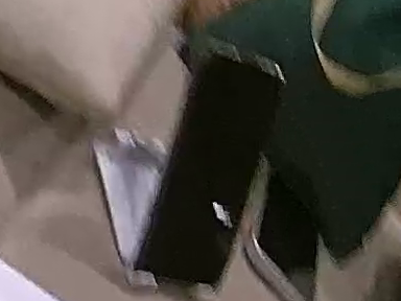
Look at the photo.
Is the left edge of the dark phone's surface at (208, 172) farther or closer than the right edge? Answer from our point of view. closer
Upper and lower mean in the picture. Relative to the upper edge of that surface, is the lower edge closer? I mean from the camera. no
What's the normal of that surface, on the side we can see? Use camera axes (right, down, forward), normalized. (0.46, 0.27, -0.85)
